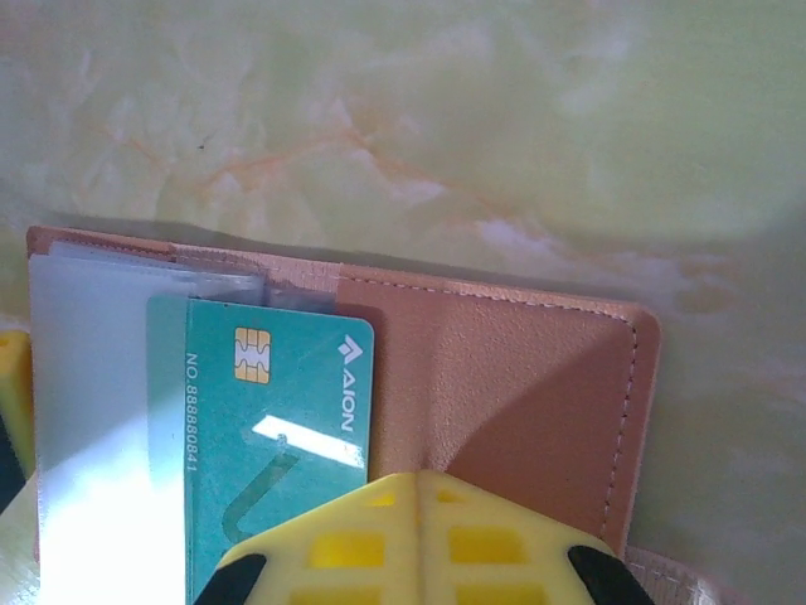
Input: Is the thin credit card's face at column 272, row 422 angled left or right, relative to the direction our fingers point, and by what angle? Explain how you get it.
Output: Normal (right, down, forward): [-0.31, 0.11, -0.95]
Fingers: [0.01, -0.42, 0.91]
Result: left by 18 degrees
